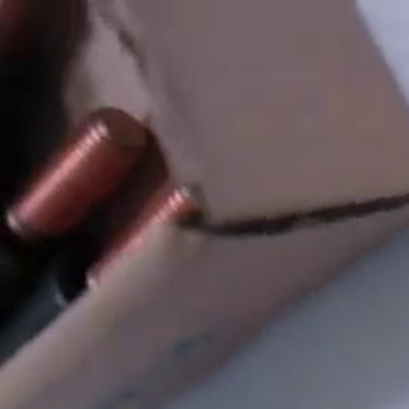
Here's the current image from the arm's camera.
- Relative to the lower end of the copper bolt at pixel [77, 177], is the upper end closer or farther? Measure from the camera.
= closer
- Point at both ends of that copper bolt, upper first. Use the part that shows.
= [134, 119] and [19, 238]
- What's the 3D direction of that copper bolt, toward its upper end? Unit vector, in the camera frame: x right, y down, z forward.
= (0.60, -0.57, -0.56)
